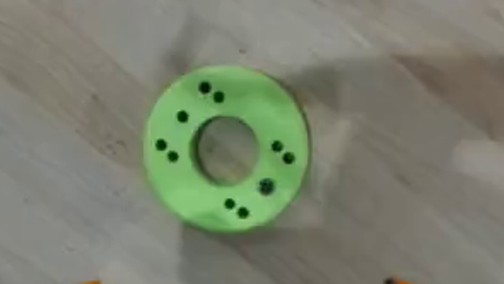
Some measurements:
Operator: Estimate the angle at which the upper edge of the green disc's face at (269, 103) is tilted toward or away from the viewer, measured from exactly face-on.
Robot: 0 degrees.
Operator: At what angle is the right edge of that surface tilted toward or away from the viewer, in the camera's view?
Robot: Toward by 3 degrees.
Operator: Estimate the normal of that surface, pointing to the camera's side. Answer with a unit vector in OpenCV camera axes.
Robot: x=-0.07, y=0.06, z=-1.00
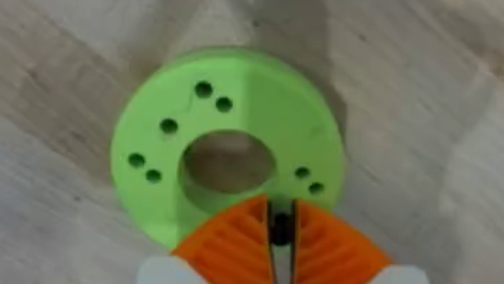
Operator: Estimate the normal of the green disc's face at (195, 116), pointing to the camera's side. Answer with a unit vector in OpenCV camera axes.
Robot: x=-0.02, y=0.40, z=-0.92
